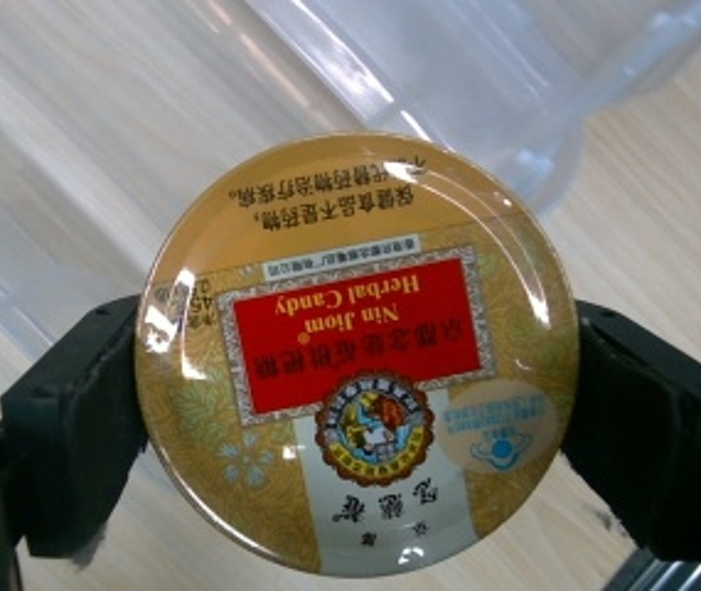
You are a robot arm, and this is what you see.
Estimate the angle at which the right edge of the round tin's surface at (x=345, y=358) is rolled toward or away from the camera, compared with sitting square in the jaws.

away by 2°

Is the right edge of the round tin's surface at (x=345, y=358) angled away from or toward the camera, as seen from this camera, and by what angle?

away by 7°

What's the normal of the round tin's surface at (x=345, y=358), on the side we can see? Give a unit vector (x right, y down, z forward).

(0.12, 0.02, -0.99)

